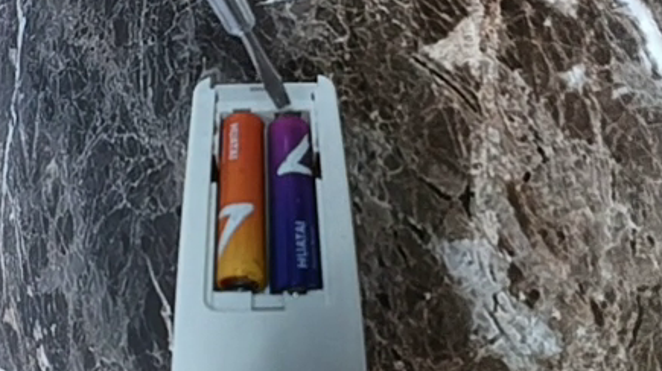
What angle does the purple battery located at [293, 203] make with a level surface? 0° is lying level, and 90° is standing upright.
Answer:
26 deg
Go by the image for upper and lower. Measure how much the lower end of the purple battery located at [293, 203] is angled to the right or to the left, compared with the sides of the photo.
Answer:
3 deg right
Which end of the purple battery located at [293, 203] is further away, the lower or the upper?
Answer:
Upper
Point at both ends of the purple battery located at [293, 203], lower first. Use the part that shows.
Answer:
[297, 291] and [287, 114]
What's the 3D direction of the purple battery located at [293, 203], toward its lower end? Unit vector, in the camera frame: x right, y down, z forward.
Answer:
[0.09, 0.84, -0.54]
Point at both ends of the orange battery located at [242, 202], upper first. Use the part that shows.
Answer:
[244, 113] and [240, 290]
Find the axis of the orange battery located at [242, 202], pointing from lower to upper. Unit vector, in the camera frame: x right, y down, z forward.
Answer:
[-0.07, -0.83, 0.55]
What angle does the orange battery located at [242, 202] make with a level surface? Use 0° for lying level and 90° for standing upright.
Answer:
27 deg
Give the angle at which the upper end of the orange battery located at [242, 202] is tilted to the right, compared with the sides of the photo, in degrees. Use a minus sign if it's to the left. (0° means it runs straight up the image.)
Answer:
1
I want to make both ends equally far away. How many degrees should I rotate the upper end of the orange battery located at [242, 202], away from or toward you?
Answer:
Turn it 33 deg toward me
